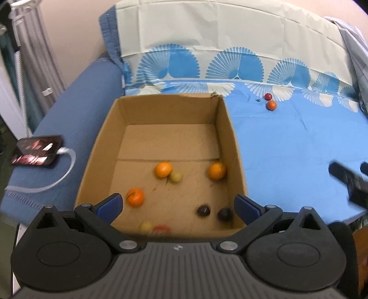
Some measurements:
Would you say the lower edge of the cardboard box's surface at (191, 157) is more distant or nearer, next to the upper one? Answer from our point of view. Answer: nearer
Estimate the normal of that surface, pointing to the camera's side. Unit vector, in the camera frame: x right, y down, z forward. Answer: (-0.02, -0.63, -0.77)
